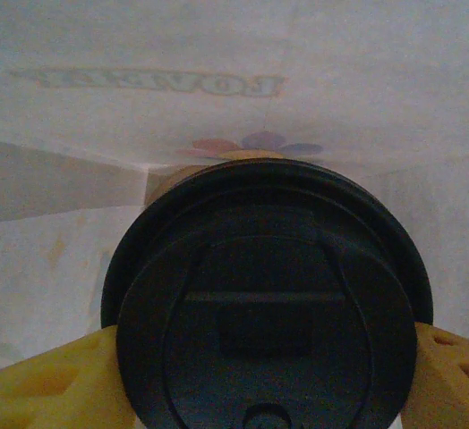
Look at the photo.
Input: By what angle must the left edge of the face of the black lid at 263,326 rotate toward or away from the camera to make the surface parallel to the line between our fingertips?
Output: Turn it away from the camera by 3 deg
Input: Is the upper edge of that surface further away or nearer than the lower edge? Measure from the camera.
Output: Nearer
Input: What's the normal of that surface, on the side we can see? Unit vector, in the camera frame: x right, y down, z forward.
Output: [-0.03, 0.18, -0.98]
